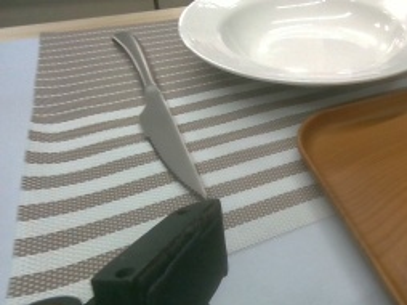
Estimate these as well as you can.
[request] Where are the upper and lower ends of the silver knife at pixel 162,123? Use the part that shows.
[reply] 127,31 and 192,202
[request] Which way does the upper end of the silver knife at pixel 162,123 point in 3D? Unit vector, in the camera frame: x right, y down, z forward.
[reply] x=-0.25, y=-0.60, z=0.76
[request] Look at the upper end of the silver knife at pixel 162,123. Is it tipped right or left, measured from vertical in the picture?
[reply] left
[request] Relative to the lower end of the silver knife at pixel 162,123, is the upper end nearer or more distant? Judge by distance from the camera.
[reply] more distant
